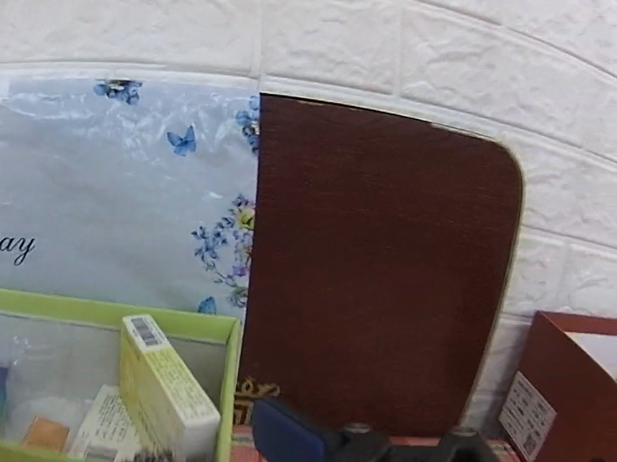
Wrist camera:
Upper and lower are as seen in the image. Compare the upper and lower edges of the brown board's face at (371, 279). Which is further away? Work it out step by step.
Normal (right, down, forward): (0.16, 0.22, -0.96)
Result: lower
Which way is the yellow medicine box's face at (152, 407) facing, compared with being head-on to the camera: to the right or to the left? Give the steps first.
Normal (right, down, forward): (-0.80, 0.04, -0.60)
Result: left
